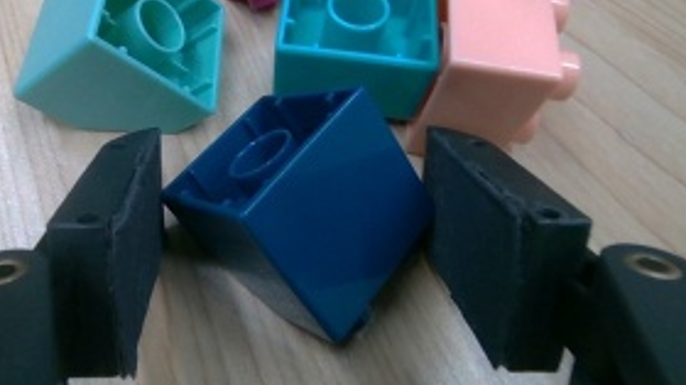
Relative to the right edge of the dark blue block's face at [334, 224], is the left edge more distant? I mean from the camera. no
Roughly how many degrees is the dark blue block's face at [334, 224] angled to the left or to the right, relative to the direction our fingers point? right by 33 deg
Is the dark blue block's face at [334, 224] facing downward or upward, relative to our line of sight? down
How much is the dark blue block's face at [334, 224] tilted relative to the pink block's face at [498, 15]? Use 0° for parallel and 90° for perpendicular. 44 deg
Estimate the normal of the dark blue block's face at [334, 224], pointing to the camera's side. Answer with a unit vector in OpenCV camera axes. (0.67, 0.11, -0.73)
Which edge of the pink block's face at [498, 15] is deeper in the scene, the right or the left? right
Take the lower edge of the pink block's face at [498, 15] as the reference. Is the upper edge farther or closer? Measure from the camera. farther
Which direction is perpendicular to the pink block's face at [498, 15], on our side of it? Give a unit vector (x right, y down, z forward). (0.13, -0.39, -0.91)
